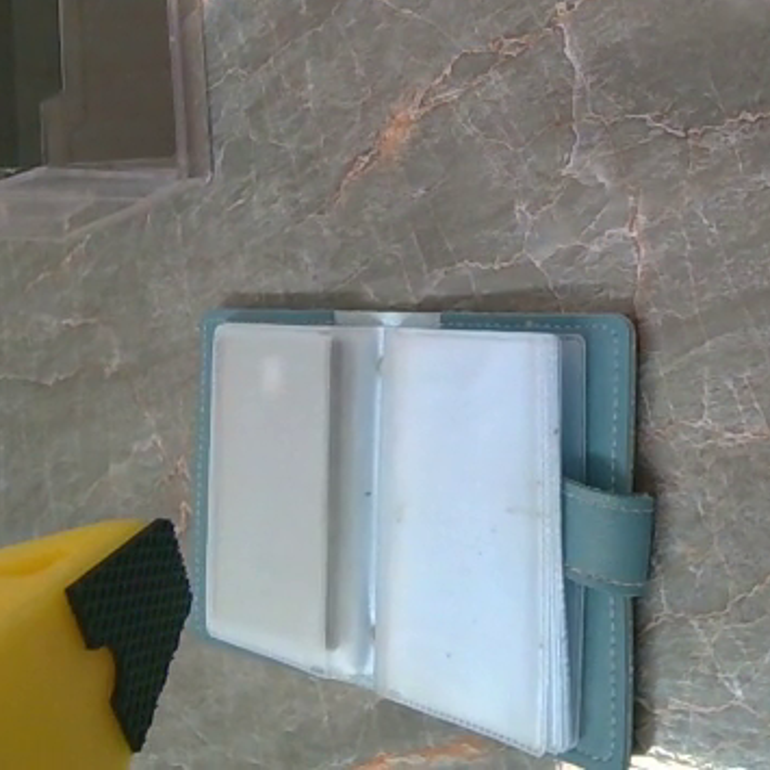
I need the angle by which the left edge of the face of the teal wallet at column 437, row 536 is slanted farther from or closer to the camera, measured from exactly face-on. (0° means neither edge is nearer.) 44 degrees farther
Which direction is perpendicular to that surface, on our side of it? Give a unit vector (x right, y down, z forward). (-0.73, 0.05, -0.68)
